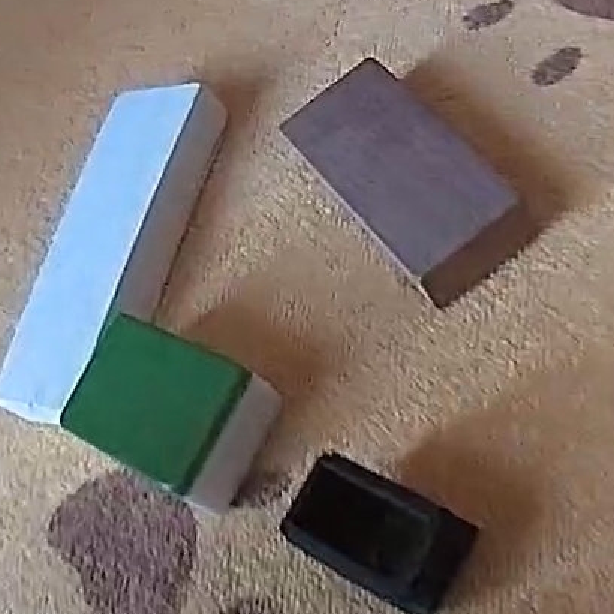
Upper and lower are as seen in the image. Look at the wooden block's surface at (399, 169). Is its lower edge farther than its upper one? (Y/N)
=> N
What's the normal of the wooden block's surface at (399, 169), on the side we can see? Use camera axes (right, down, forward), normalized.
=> [-0.45, -0.43, -0.79]
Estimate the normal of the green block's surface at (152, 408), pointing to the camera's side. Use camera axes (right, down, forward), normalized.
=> [-0.44, -0.43, -0.79]
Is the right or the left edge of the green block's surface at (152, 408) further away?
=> the left edge
